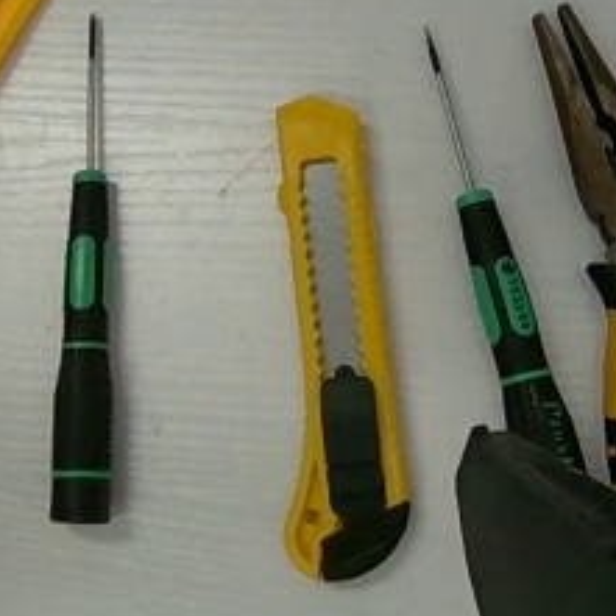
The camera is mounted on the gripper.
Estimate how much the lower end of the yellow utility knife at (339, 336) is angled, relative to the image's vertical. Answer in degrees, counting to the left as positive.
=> -5
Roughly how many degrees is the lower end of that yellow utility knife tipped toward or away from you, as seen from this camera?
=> 8° toward.
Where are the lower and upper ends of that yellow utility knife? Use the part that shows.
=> (360, 580) and (318, 95)
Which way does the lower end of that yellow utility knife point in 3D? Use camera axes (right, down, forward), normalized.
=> [0.08, 0.98, -0.16]
